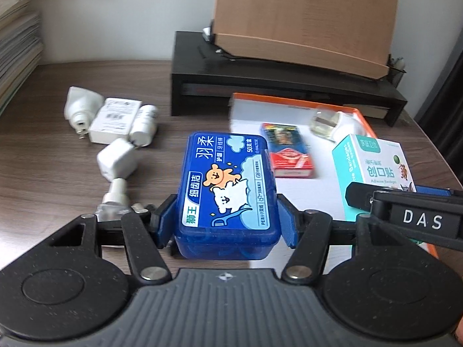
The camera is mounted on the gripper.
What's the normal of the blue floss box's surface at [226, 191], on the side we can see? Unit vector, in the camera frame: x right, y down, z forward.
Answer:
[0.09, -0.64, -0.76]
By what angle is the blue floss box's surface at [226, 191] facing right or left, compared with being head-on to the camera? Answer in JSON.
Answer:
{"direction": "right", "degrees": 5}
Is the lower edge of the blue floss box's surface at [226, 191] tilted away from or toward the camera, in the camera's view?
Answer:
toward
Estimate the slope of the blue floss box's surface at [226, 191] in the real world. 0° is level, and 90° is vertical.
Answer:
4 deg
